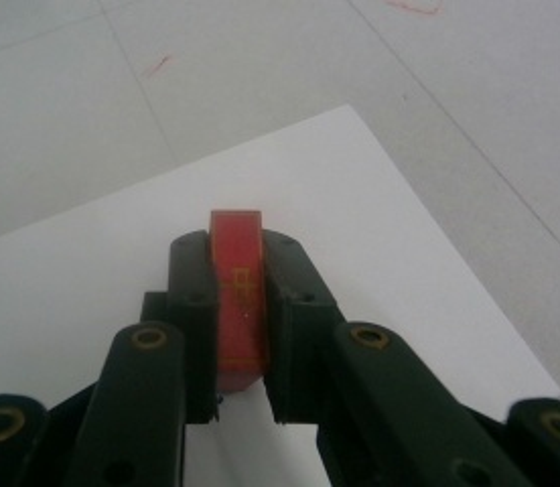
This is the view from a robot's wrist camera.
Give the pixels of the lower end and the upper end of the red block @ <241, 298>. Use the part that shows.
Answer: <247, 390> and <236, 211>
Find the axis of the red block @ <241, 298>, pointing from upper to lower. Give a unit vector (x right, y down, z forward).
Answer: x=0.10, y=0.92, z=-0.39
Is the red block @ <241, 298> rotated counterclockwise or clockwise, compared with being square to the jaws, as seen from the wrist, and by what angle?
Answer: 1° CCW
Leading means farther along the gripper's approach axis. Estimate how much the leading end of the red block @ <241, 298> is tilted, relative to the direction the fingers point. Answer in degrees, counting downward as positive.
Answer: -48
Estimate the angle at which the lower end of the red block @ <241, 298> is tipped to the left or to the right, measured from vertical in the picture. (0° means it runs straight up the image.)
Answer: 4° right
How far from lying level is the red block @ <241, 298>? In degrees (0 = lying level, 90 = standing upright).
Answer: 1°
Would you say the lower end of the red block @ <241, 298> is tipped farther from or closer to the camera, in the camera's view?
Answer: closer
